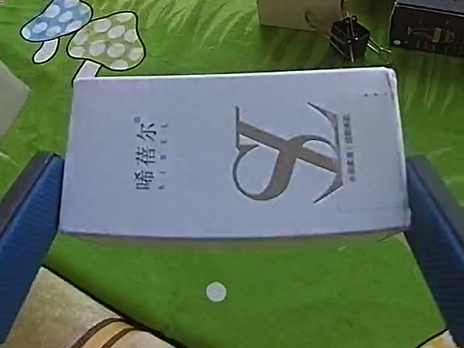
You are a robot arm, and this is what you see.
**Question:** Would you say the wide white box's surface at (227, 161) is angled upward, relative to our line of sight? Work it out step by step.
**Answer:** Normal (right, down, forward): [-0.08, -0.21, -0.97]
Result: Yes.

